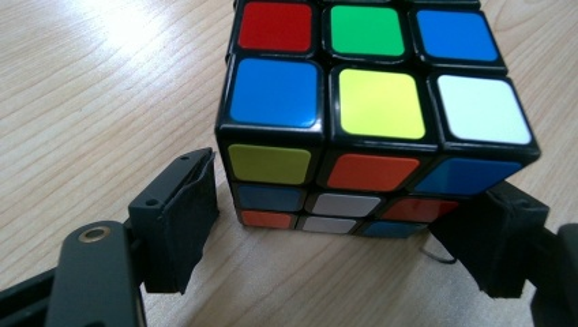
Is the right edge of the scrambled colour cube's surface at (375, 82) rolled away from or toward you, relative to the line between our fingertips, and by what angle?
3 deg away

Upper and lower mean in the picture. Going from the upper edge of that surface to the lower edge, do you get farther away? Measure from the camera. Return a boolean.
False

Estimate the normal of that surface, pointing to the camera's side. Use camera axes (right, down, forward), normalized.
[0.04, -0.41, -0.91]

